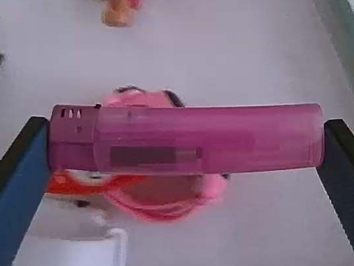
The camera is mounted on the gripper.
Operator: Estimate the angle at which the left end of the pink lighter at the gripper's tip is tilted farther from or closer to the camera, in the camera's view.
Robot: 1 degree farther
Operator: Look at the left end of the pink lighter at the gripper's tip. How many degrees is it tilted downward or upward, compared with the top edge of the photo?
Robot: 0 degrees
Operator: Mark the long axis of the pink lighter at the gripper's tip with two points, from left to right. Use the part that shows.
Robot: (48, 137) and (323, 137)
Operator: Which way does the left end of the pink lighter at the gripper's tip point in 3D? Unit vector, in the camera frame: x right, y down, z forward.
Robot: (-1.00, 0.00, 0.04)
